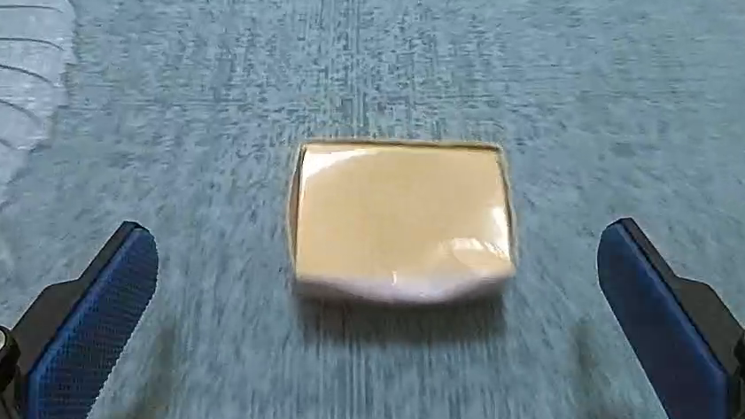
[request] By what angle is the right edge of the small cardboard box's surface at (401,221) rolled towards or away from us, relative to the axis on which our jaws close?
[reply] away from us by 1 deg
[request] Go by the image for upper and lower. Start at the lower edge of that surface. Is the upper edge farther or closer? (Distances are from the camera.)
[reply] farther
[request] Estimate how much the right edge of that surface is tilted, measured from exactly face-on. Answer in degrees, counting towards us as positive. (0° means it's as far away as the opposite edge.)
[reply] -4
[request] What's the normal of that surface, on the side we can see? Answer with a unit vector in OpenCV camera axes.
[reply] (0.03, -0.31, -0.95)
